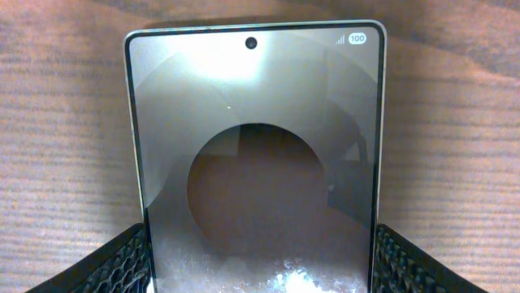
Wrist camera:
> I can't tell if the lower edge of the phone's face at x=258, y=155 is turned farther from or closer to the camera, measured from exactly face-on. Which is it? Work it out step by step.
Normal (right, down, forward): x=-0.04, y=0.20, z=-0.98
Result: Farther.
